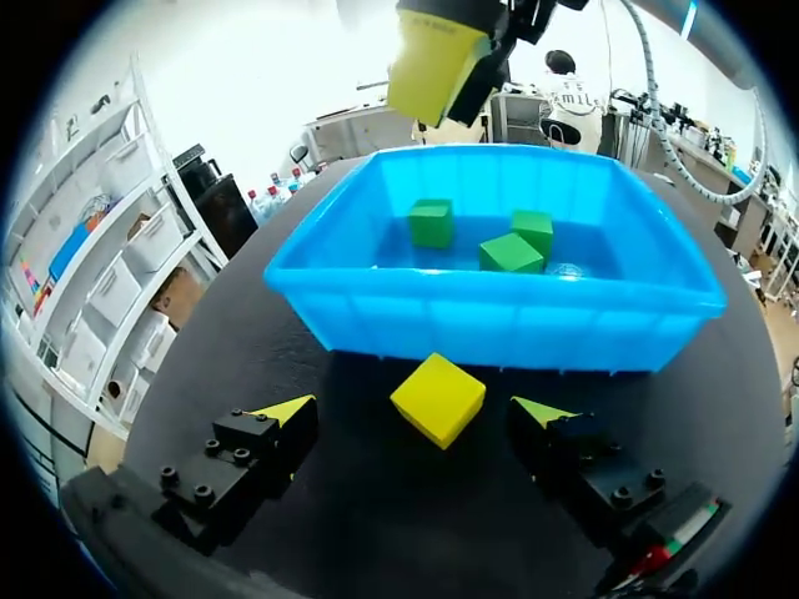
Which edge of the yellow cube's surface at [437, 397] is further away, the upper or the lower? upper
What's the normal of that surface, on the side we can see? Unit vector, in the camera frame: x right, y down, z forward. x=-0.18, y=-0.62, z=-0.76
